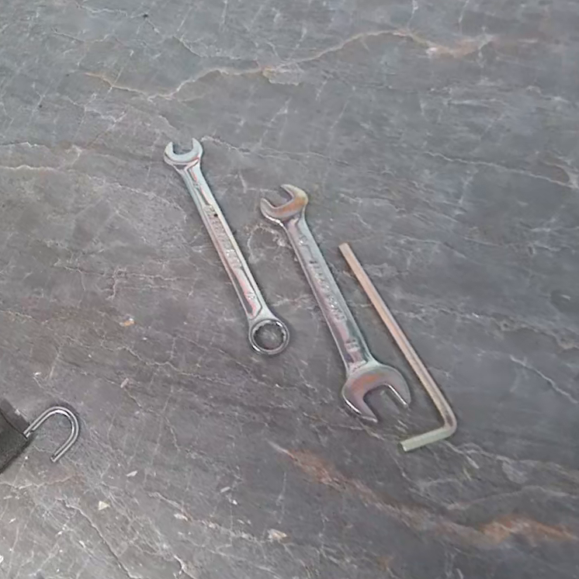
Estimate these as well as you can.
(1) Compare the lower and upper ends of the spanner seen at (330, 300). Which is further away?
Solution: upper
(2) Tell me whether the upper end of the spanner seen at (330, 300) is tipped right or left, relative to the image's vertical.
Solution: left
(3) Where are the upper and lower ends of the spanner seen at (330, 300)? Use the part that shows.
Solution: (277, 187) and (385, 419)
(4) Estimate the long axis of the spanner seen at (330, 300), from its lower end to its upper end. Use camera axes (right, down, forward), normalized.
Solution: x=-0.35, y=-0.82, z=0.45
